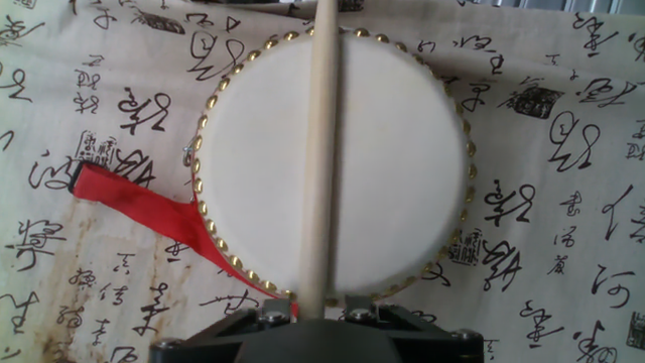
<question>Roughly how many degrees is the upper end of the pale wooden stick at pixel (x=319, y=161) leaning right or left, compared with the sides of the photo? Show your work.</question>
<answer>Ends: upper (x=327, y=0); lower (x=312, y=319)
Result: 3° right</answer>
